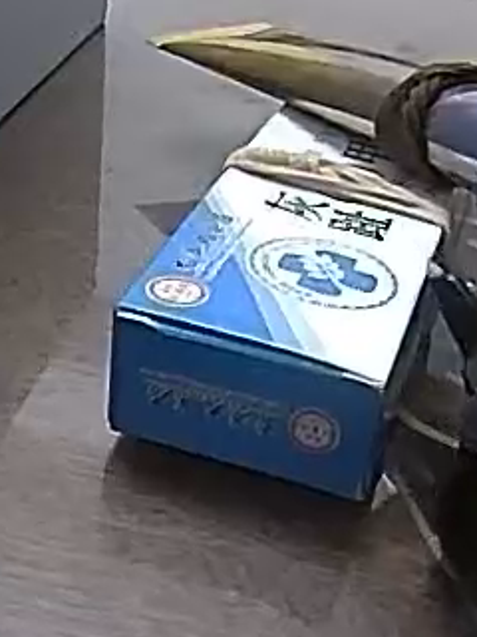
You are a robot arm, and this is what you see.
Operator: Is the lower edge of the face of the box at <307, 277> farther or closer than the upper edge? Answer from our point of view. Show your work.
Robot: Normal (right, down, forward): x=0.11, y=-0.85, z=-0.51
Result: closer
